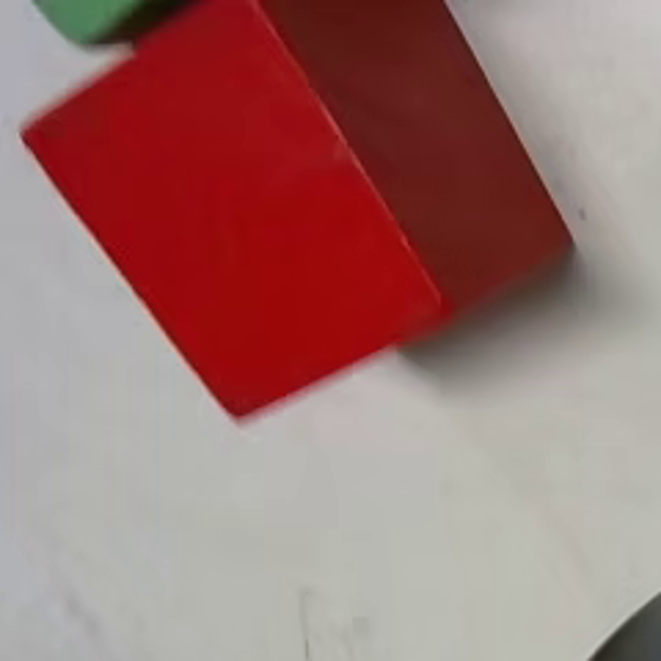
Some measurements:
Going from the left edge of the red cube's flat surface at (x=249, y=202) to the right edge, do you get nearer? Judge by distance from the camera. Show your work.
Normal (right, down, forward): x=-0.54, y=0.29, z=-0.79
Result: Yes.
